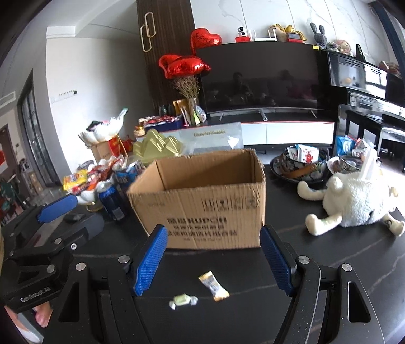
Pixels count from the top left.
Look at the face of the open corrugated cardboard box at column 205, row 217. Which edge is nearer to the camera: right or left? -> right
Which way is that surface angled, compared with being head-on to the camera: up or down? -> down
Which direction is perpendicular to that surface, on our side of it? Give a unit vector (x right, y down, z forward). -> (-0.15, 0.48, -0.86)
